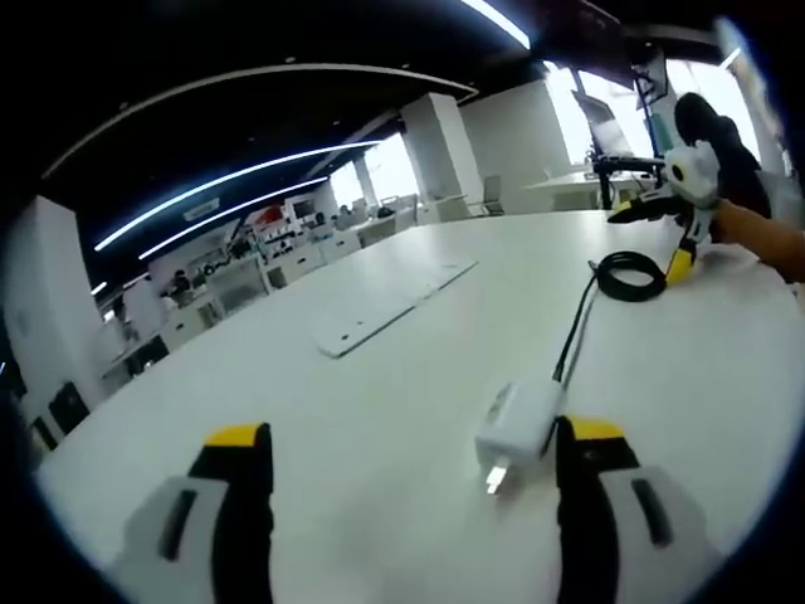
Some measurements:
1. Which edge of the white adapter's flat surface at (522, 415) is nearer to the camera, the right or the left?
The right edge.
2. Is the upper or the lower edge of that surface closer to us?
The lower edge.
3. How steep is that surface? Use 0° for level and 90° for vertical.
7 degrees.
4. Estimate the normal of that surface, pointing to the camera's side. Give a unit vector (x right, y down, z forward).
(-0.39, -0.87, -0.30)
